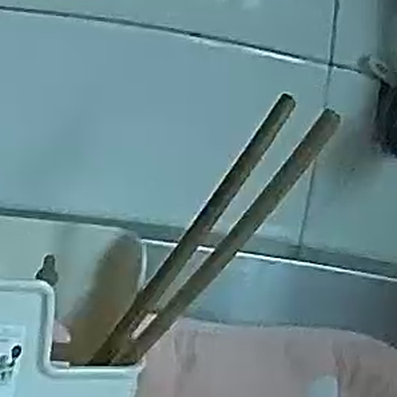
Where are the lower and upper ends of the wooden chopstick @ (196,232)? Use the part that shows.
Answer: (94,365) and (291,95)
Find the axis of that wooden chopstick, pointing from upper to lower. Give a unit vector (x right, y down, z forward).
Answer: x=-0.61, y=0.78, z=-0.15
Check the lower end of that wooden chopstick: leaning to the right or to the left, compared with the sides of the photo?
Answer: Left.
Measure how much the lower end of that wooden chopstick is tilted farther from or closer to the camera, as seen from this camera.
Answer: Closer by 7°.
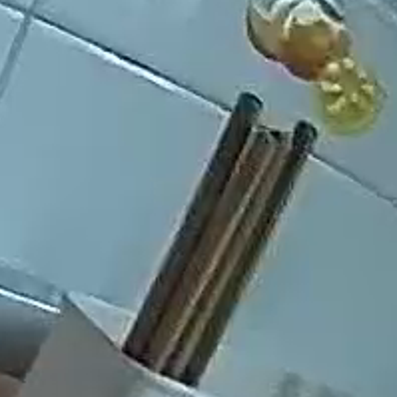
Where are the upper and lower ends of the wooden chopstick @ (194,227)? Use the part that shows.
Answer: (251,93) and (132,359)
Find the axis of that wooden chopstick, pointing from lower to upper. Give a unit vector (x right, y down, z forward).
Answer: x=0.38, y=-0.80, z=-0.47
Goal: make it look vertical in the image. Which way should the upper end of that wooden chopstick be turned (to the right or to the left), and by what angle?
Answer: Turn it left by 24°.
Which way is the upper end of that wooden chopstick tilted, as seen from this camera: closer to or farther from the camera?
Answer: Closer.
